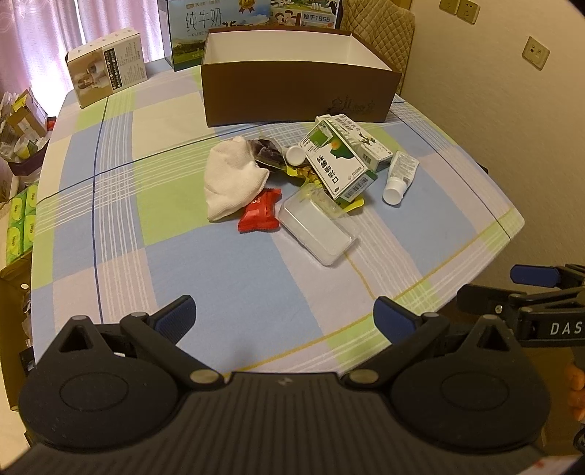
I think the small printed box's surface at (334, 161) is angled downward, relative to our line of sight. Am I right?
No

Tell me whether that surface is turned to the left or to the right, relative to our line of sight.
Left

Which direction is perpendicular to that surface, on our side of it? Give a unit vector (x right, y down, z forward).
(-0.64, -0.17, -0.75)

